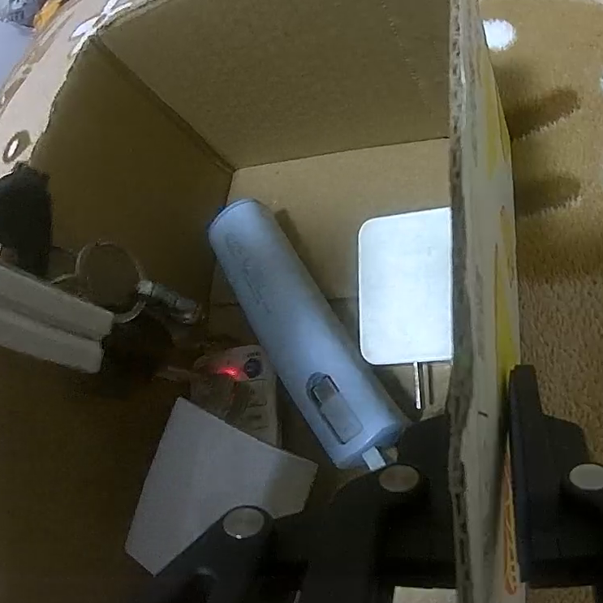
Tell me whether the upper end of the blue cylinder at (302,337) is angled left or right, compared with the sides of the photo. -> Left
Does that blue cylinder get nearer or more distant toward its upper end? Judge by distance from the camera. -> More distant
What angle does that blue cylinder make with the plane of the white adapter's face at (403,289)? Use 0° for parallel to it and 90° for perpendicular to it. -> 1 degree
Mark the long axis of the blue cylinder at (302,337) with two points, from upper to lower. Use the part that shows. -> (228,204) and (388,463)
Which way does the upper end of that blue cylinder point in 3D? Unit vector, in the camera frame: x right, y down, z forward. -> [-0.47, -0.74, 0.48]
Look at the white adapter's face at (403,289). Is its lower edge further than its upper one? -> Nope
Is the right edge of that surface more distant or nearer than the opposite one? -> Nearer
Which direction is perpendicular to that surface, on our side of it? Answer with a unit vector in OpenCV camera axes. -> [-0.52, -0.18, -0.83]
